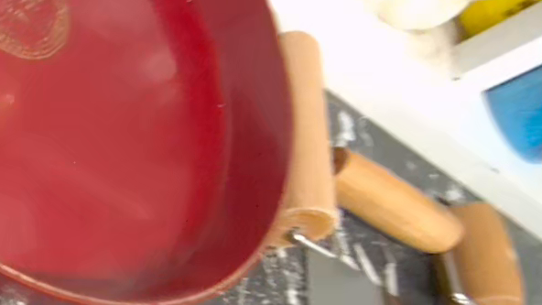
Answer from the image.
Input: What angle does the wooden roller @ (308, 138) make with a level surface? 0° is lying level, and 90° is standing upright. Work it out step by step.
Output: Ends: upper (305, 27); lower (311, 245)
Axis, lower to upper (right, down, forward): (-0.06, -0.73, 0.68)
Up: (0.80, -0.44, -0.41)
Result: 0 degrees
